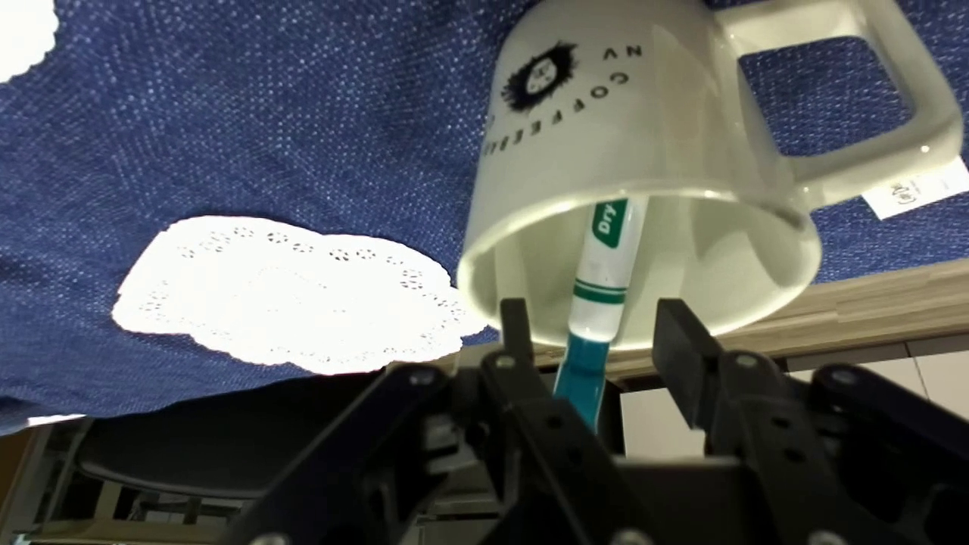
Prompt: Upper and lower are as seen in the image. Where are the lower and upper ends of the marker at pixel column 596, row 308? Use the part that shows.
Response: column 570, row 424 and column 621, row 193

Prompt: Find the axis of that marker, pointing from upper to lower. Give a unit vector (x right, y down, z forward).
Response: [-0.17, 0.97, 0.18]

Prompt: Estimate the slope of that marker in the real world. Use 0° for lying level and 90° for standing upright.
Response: 51°

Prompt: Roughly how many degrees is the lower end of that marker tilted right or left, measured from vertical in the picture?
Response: 12° left

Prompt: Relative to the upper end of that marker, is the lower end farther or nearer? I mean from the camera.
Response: Farther

